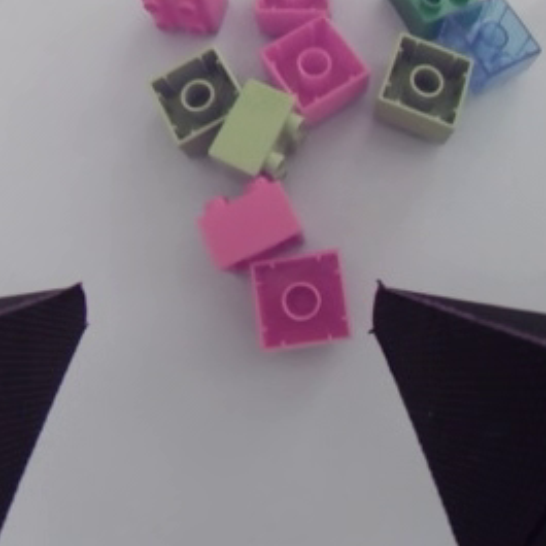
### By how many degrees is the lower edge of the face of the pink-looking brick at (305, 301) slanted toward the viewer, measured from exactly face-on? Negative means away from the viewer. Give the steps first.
Normal (right, down, forward): (-0.06, -0.12, -0.99)
Result: 3

